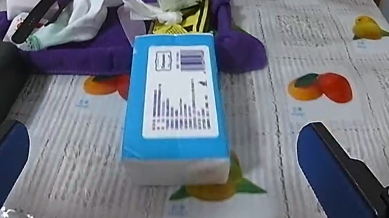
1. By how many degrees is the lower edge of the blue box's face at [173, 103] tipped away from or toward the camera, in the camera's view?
Toward the camera by 37°
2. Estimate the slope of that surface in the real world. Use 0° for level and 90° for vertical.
2°
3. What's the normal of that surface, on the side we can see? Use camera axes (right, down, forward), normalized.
[0.01, -0.59, -0.81]
